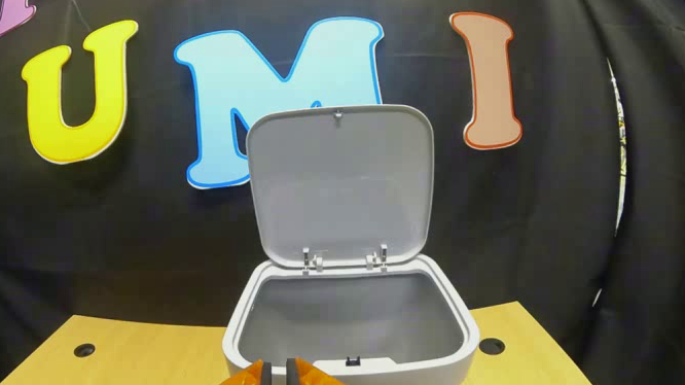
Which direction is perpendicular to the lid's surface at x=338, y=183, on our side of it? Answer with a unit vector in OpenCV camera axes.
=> (0.03, 0.32, -0.95)
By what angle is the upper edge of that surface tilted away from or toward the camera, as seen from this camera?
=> toward the camera by 17 degrees
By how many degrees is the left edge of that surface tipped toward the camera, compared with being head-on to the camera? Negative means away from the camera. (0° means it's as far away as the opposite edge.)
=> 1
